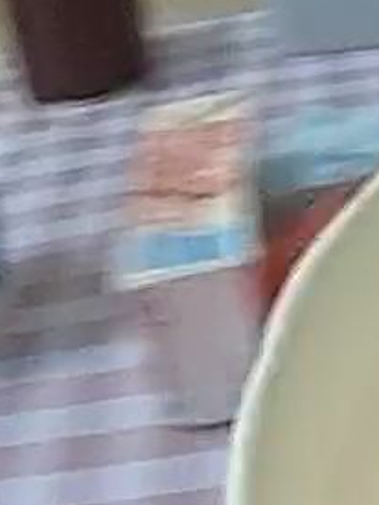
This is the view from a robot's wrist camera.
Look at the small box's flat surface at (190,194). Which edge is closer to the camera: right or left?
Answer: The right edge
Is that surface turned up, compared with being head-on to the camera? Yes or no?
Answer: Yes
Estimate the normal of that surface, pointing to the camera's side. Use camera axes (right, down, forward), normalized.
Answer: [-0.20, -0.83, -0.52]
